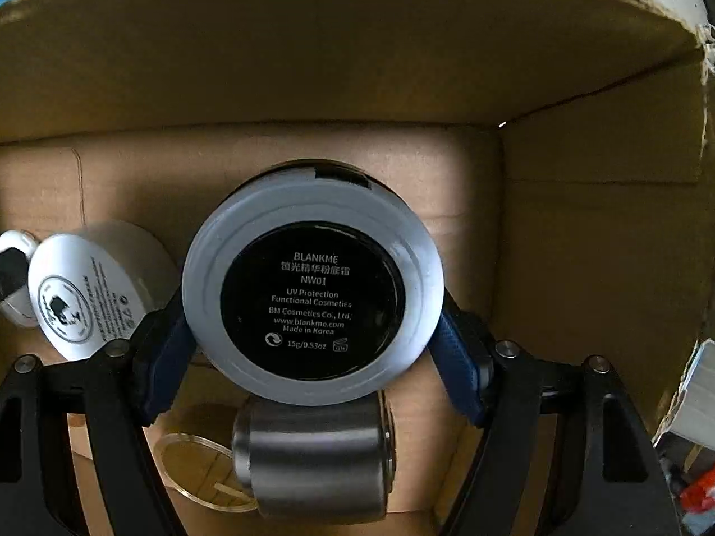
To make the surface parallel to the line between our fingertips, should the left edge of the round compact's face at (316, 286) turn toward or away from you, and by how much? Turn it 1° toward me
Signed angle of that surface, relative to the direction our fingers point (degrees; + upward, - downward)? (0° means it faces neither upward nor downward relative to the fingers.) 8
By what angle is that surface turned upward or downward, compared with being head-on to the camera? 23° down
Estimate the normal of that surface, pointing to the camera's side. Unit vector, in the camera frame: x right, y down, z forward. [0.11, 0.35, -0.93]
